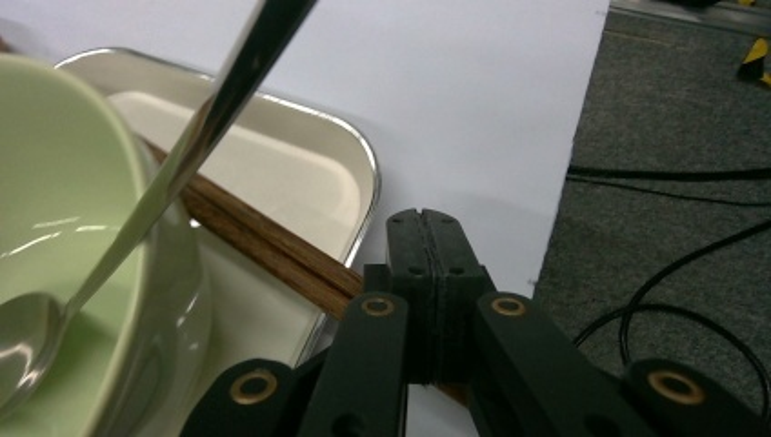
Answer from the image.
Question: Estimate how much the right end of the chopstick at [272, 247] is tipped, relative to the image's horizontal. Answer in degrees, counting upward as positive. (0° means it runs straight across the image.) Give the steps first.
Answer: Ends: right [353, 301]; left [184, 189]
Result: -34

